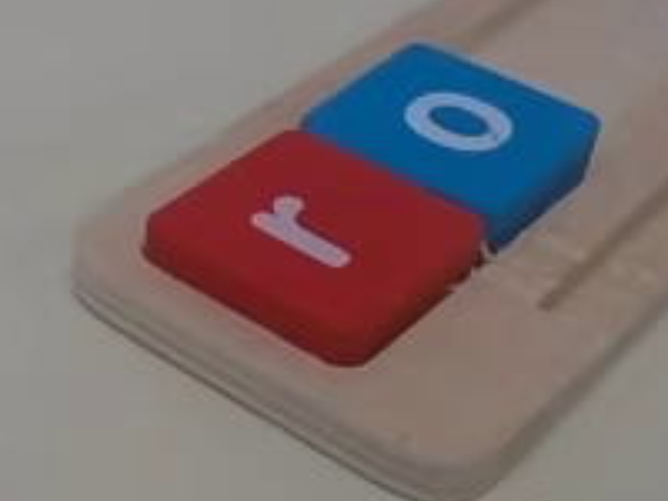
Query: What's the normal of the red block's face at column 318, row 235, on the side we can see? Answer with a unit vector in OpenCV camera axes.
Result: x=0.13, y=-0.80, z=-0.59
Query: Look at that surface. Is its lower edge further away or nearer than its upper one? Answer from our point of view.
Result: nearer
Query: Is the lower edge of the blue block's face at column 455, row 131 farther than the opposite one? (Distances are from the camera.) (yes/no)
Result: no
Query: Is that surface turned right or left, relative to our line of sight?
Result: right
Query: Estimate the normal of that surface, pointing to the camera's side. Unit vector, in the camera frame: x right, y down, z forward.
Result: x=0.14, y=-0.81, z=-0.57
